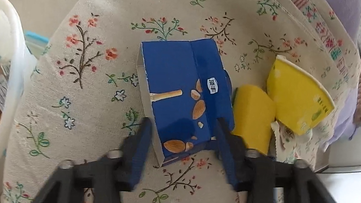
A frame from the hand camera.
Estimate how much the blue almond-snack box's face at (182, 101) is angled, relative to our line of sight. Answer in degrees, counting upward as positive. 3
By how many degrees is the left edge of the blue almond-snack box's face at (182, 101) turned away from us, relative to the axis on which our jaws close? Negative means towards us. -19
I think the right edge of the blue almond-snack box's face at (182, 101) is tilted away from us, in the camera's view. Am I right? yes
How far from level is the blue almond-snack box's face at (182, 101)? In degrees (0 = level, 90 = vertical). 11°
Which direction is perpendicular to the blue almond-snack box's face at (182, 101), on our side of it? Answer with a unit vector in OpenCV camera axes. x=0.32, y=-0.05, z=-0.95
